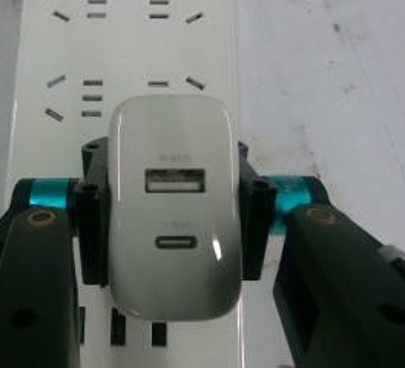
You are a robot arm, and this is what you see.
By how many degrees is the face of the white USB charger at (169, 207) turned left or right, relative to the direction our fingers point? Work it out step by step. Normal (right, down, forward): (0.16, -0.16, -0.97)
Fingers: (-0.19, -0.31, 0.93)
Result: Left by 3 degrees
